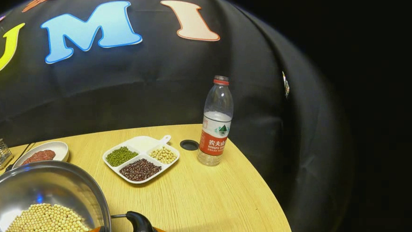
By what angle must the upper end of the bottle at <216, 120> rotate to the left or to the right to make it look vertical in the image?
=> Turn it to the left by 8 degrees.
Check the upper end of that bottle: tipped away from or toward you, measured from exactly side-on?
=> Toward me.
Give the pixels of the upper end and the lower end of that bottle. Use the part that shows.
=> <219, 76> and <206, 165>
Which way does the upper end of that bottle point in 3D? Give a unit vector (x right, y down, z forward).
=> (0.14, -0.98, -0.16)
